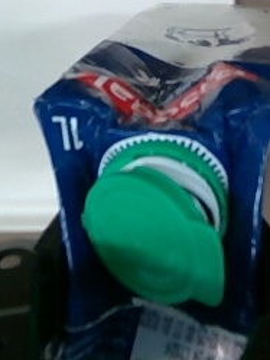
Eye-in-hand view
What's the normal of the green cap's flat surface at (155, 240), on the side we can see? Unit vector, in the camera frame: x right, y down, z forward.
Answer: (-0.37, 0.52, -0.77)
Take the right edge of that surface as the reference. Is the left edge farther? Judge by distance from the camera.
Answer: yes
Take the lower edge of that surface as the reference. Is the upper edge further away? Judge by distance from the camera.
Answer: no
